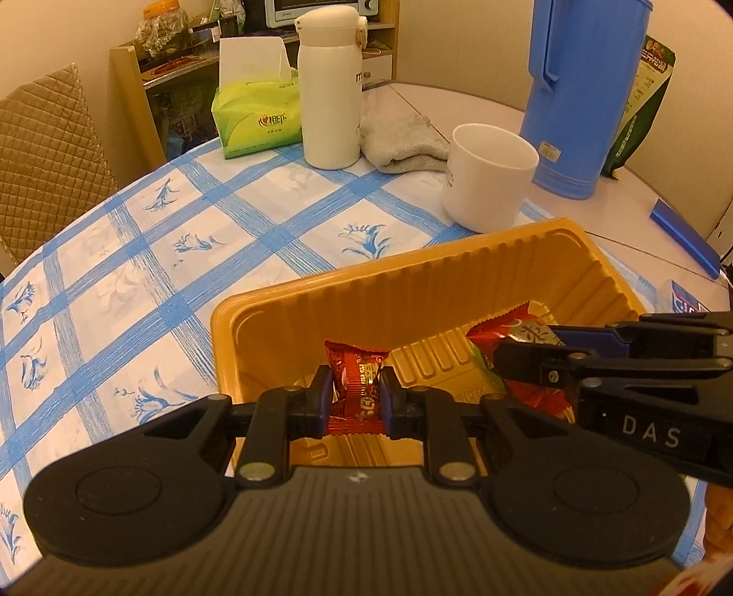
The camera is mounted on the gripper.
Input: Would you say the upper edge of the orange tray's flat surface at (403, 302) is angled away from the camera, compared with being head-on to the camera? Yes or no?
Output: no
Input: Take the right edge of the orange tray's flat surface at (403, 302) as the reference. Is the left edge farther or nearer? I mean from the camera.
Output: nearer
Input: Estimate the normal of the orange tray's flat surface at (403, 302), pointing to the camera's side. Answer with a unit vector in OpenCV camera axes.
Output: [0.34, 0.58, -0.74]
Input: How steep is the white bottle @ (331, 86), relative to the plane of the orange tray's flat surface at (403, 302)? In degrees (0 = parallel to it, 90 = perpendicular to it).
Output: 15°
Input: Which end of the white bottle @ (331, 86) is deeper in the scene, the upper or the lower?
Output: the lower end
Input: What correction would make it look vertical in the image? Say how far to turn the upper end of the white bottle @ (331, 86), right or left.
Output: 0°
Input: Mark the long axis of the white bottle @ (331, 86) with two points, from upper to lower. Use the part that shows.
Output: (331, 5) and (331, 169)
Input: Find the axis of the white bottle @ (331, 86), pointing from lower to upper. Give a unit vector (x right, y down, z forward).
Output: [0.06, -0.61, -0.79]
